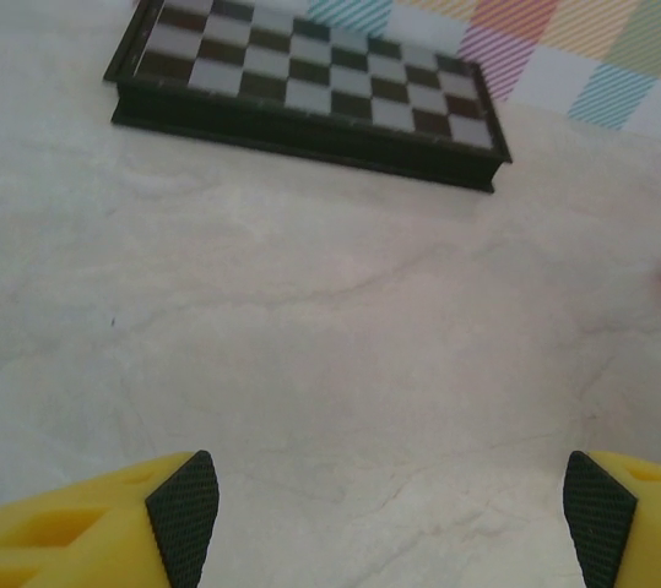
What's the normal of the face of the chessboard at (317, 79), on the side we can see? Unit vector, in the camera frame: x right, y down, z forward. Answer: [0.19, -0.56, -0.80]
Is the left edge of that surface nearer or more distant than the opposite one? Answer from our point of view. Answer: Nearer.
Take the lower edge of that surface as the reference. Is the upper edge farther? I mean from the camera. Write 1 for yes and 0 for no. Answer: 1
